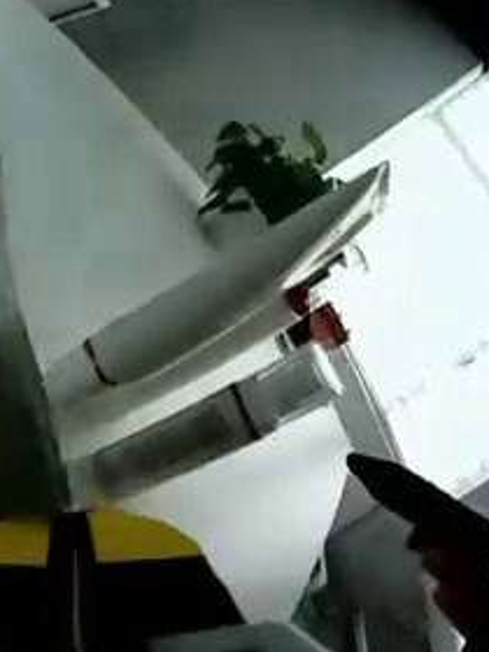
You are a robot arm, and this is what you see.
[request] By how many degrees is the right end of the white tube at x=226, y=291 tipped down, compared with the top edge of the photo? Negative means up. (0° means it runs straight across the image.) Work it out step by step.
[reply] Ends: right x=396, y=179; left x=48, y=395
Result: -32
